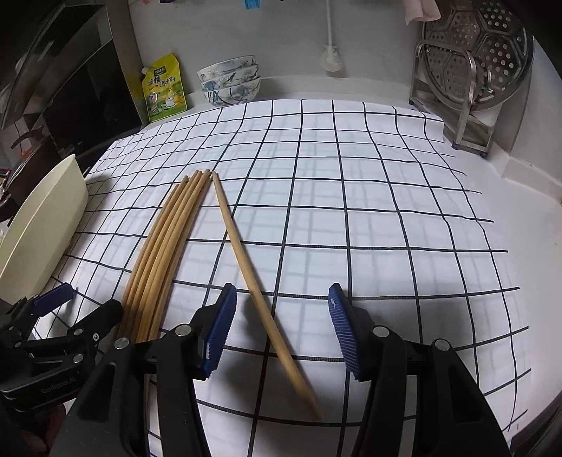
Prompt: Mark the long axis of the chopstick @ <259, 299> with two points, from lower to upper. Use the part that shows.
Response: <317, 420> and <211, 172>

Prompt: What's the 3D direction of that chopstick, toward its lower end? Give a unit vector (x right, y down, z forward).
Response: [0.40, 0.67, -0.62]

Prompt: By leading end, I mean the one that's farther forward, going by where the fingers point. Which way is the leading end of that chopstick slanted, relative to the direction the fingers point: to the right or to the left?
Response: Left

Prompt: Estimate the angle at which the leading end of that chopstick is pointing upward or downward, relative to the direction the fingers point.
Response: 35 deg up

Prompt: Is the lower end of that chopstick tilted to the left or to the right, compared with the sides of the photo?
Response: Right

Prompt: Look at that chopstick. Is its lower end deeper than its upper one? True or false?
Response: False

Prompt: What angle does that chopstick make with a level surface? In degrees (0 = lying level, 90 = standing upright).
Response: 0 deg

